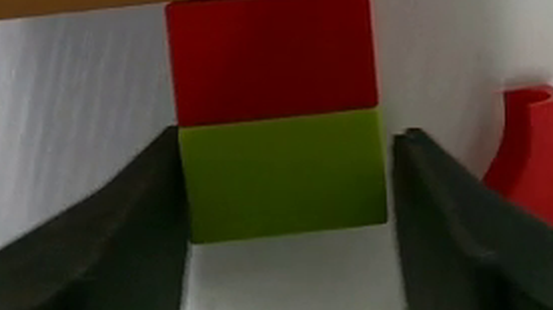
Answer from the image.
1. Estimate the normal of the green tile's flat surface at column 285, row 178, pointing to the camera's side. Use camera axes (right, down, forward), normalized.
(0.05, 0.30, -0.95)
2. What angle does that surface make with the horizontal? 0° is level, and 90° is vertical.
3°
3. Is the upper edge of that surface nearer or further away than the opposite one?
nearer
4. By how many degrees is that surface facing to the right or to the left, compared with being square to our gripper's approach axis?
6° to the right
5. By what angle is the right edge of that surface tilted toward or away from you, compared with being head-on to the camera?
4° away from me
